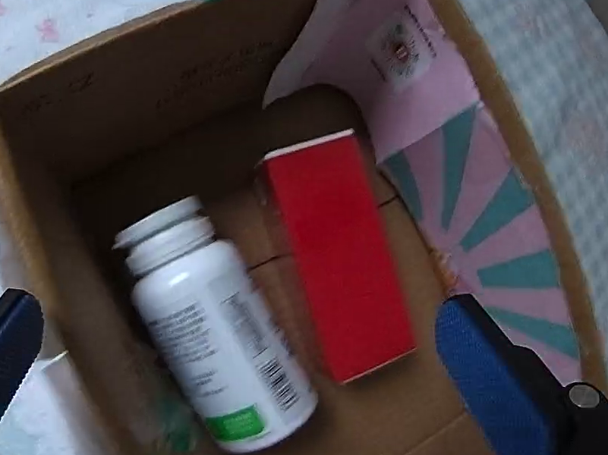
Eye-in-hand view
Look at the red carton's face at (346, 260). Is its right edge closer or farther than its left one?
Farther
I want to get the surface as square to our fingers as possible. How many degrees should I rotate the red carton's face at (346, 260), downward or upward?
Turn it 26 degrees downward
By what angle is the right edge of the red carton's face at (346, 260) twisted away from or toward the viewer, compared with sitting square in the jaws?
8 degrees away from the viewer
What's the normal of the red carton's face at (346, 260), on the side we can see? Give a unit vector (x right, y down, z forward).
x=0.28, y=-0.05, z=-0.96
